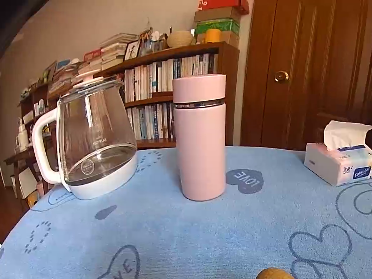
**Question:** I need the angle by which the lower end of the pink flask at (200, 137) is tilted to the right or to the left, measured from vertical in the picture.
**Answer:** 2° to the right

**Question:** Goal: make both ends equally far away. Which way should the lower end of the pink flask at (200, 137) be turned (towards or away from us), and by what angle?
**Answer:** Turn it 18° towards us

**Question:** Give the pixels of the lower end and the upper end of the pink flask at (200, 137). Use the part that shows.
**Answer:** (205, 200) and (200, 75)

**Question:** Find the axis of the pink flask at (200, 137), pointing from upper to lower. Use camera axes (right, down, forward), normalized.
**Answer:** (0.10, 0.95, 0.28)

